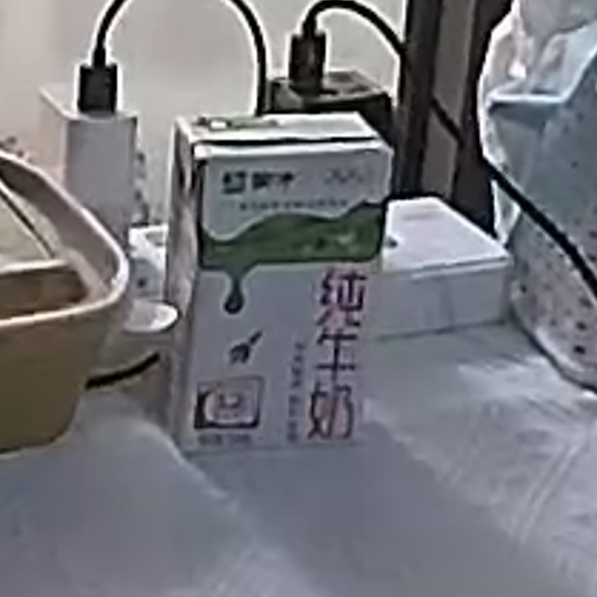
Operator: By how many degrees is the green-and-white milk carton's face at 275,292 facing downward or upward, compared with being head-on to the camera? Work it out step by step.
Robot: Normal (right, down, forward): [0.18, 0.42, -0.89]
Result: 25° downward
